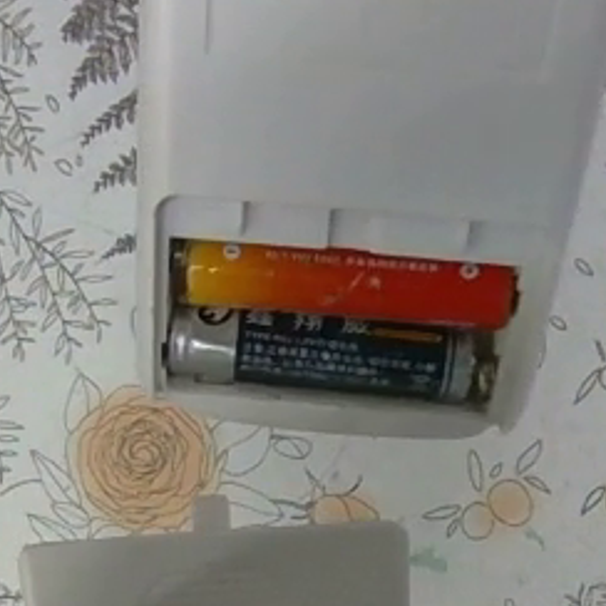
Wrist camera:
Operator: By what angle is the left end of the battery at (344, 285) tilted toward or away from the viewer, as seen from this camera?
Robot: toward the viewer by 7°
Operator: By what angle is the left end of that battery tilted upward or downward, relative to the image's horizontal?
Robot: upward by 6°
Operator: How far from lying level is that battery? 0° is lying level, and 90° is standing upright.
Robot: 6°
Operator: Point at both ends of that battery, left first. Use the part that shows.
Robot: (176, 267) and (515, 303)
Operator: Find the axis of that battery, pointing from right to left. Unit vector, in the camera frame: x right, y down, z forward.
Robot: [-0.99, -0.11, -0.09]
